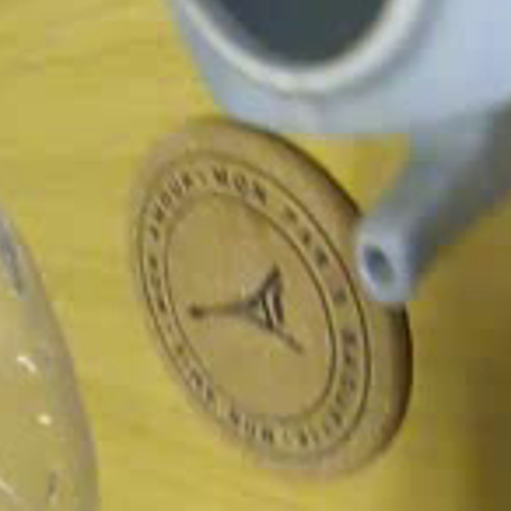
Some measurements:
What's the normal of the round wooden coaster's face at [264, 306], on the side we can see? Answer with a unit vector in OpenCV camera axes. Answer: (-0.75, 0.36, -0.56)
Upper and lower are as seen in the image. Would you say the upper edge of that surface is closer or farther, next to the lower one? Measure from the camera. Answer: Closer.
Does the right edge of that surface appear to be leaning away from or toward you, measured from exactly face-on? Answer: Toward.
